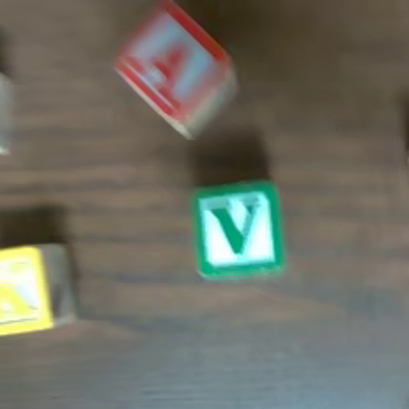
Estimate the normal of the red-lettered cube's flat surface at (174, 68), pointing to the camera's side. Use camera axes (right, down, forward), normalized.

x=-0.07, y=-0.02, z=-1.00

